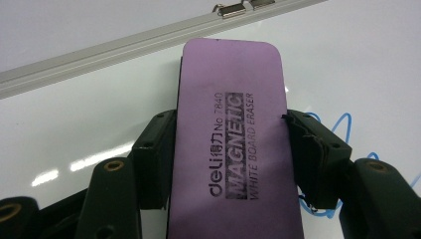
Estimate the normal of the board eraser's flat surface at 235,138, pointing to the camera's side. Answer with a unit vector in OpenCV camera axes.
x=0.07, y=-0.37, z=-0.93
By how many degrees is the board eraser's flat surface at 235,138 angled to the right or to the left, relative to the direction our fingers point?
5 degrees to the right
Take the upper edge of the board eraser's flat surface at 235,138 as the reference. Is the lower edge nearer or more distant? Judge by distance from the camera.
nearer
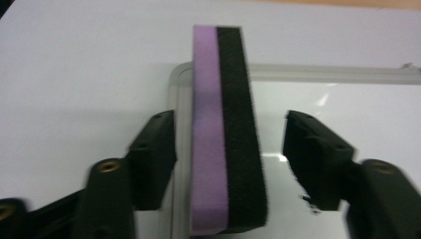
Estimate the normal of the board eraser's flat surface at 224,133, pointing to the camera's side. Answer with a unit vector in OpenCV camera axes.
x=0.05, y=-0.51, z=-0.86
